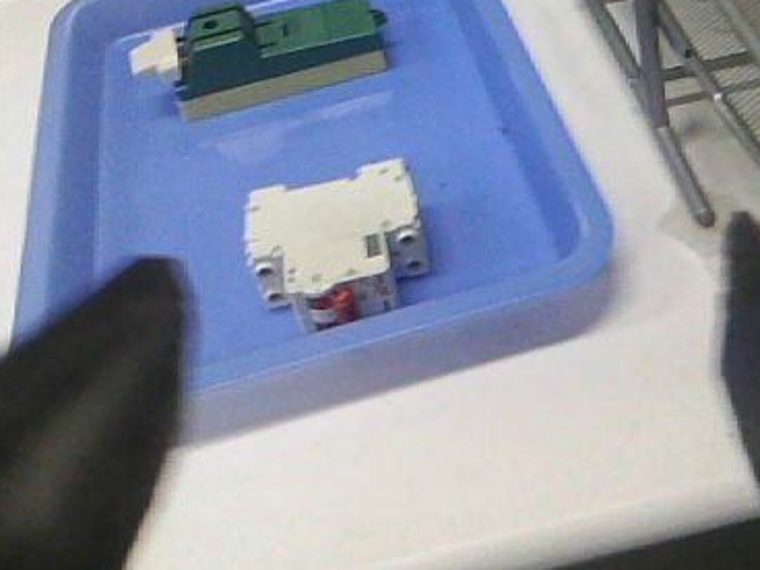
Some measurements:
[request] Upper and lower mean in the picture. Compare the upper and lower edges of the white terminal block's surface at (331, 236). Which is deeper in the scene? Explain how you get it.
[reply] Normal (right, down, forward): [-0.19, -0.62, -0.76]
Result: upper
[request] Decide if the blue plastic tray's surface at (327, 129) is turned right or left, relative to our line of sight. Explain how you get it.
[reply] Normal (right, down, forward): [-0.20, -0.62, -0.76]
Result: left
